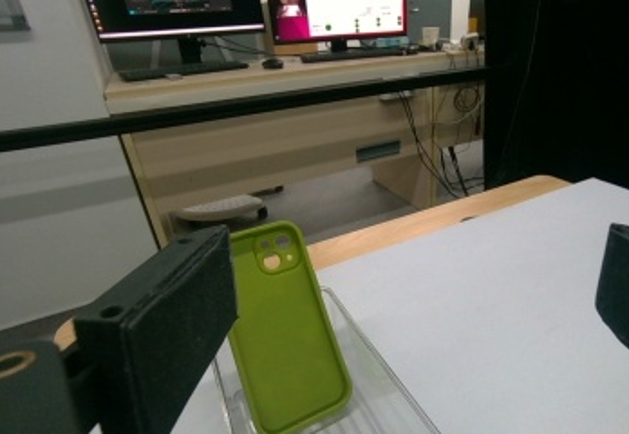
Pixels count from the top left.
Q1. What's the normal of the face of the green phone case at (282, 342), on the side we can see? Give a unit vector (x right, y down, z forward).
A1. x=0.18, y=-0.25, z=-0.95

